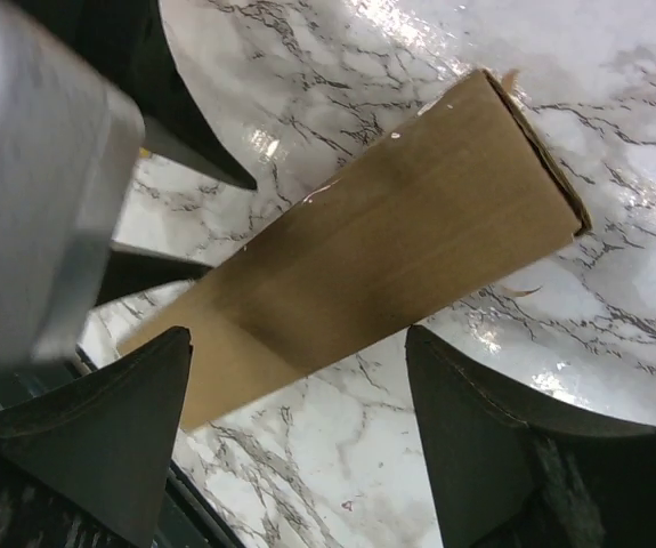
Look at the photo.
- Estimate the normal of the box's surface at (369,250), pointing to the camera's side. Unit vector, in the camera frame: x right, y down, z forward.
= (-0.31, 0.31, -0.90)
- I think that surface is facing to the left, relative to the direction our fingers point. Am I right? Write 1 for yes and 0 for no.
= 1
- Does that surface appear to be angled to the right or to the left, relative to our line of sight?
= To the left
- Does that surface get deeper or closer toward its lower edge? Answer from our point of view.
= Deeper
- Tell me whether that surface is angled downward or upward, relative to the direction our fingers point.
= Upward
